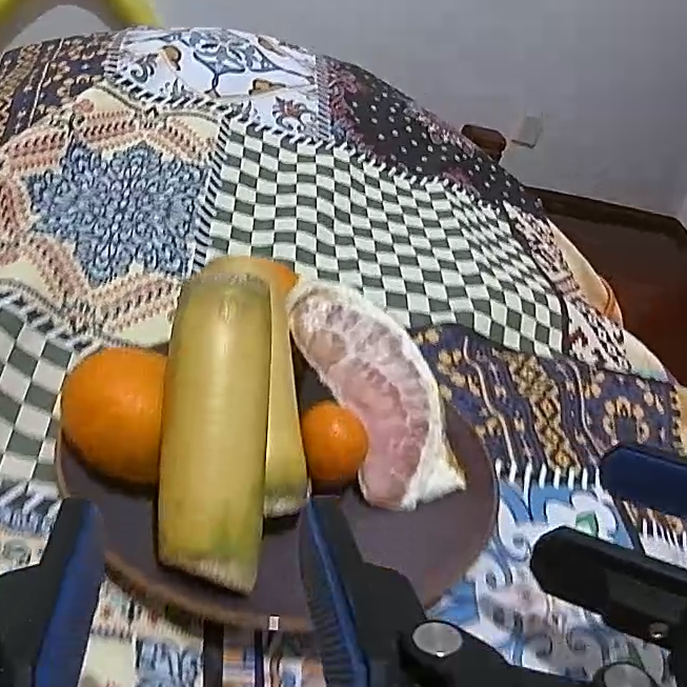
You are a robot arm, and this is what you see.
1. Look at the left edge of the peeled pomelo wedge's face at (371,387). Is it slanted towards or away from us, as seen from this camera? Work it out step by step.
Normal (right, down, forward): [0.14, -0.37, -0.92]
Result: Towards us
